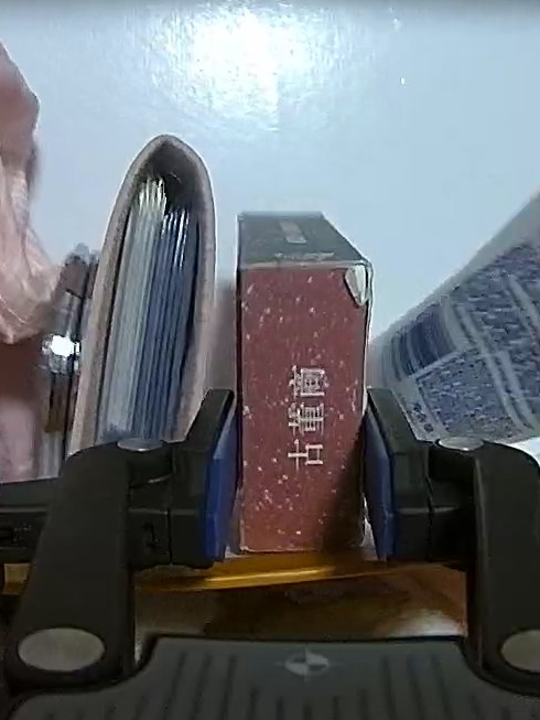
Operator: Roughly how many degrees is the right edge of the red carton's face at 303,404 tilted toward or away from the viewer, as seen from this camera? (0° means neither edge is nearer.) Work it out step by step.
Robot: Normal (right, down, forward): x=0.06, y=0.10, z=-0.99
Result: 6 degrees away.
